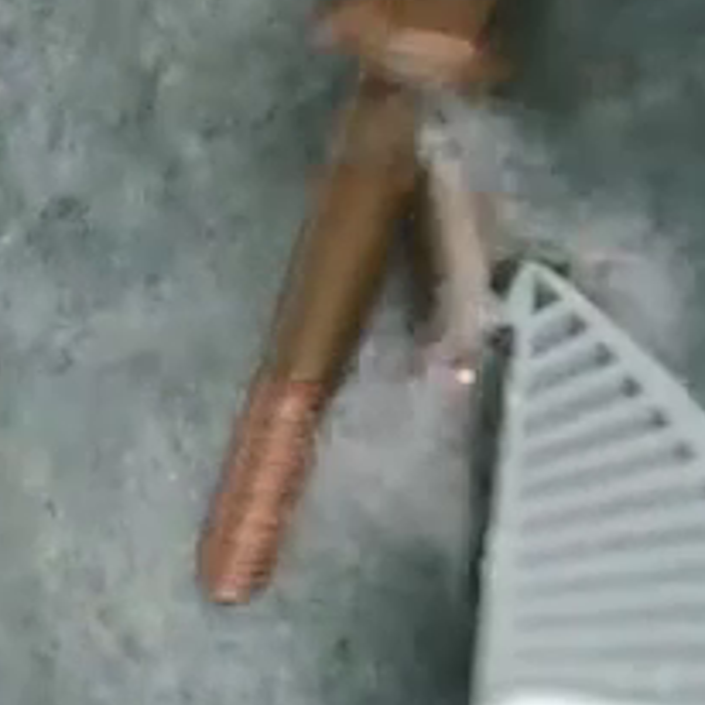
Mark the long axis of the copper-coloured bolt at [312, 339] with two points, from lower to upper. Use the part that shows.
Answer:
[220, 602] and [401, 86]
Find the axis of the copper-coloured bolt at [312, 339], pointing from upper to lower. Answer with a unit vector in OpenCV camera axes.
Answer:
x=-0.33, y=0.89, z=0.31
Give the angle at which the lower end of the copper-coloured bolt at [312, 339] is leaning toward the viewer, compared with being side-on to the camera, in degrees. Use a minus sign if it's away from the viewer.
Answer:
-19
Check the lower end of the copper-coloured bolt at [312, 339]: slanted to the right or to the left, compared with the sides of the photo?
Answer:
to the left
